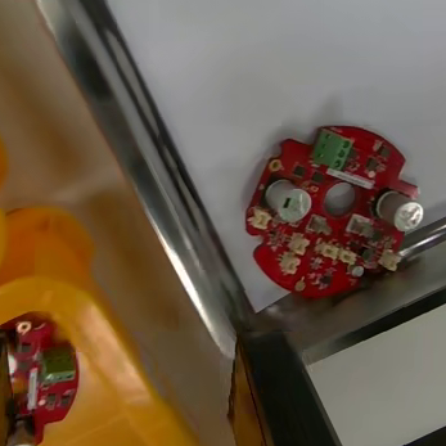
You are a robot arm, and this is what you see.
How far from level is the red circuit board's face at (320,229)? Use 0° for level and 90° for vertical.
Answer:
9°.
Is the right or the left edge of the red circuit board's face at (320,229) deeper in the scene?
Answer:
Right.
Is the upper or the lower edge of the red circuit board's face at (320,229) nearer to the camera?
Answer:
Upper.
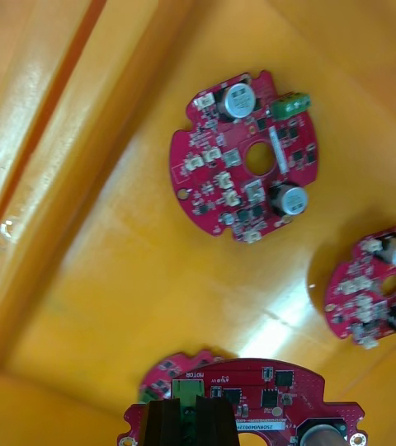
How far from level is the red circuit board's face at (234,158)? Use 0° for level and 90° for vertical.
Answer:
10°.
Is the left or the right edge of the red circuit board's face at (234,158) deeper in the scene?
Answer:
Right.
